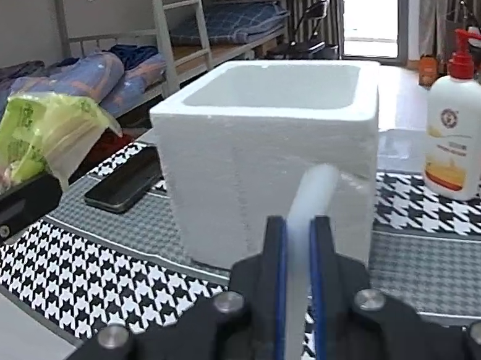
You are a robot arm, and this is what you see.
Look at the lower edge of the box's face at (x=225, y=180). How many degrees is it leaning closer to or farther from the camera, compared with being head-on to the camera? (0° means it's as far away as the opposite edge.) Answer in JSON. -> {"direction": "farther", "degrees": 33}
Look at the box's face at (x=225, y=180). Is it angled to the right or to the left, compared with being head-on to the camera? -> Left.
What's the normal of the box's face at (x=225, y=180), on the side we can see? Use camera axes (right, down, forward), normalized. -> [-0.40, 0.50, -0.77]
